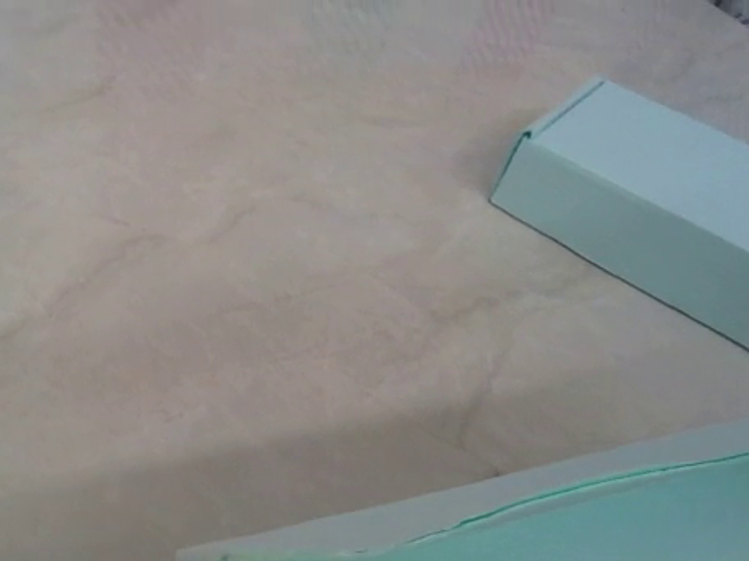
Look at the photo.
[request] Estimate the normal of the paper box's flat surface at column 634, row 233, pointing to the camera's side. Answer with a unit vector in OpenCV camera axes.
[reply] (-0.52, 0.41, -0.75)
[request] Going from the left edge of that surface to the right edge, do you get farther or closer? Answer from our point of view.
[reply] closer
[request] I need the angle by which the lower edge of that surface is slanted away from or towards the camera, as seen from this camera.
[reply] 22° away from the camera
